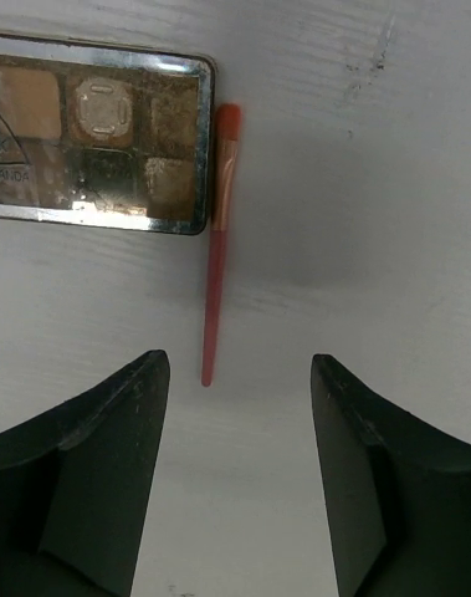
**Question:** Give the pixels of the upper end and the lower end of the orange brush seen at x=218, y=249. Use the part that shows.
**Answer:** x=231, y=104 and x=205, y=386

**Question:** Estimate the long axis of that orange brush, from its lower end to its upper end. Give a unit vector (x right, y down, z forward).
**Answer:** (0.10, -0.86, -0.50)

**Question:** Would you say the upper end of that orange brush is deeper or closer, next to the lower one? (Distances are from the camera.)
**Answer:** Closer

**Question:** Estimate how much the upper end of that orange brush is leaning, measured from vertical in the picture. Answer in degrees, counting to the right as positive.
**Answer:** 5

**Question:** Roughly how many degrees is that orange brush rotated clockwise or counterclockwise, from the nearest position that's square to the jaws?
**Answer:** 7° CW

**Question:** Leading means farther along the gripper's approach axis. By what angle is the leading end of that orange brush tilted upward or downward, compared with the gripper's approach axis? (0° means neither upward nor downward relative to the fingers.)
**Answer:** 70° up

